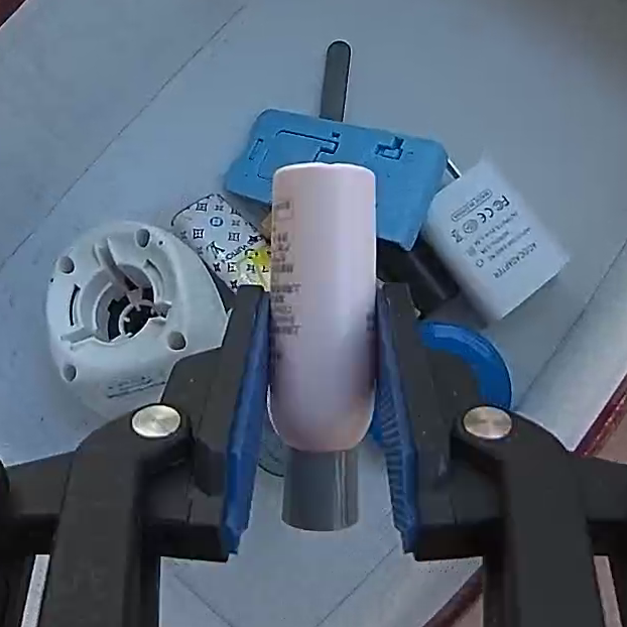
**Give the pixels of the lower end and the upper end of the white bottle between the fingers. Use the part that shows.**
(318, 452) and (330, 163)

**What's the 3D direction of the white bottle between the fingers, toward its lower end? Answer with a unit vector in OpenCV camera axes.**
[-0.04, 1.00, 0.05]

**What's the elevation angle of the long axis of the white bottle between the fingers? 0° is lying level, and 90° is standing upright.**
10 degrees

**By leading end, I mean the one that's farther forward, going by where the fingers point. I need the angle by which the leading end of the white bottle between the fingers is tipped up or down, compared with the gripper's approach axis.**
62 degrees up

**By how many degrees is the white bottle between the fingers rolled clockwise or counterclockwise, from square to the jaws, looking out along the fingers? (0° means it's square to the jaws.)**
2 degrees clockwise

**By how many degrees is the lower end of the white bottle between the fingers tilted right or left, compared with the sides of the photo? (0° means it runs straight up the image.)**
2 degrees left

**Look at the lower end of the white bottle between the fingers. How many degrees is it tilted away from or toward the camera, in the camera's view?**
3 degrees away

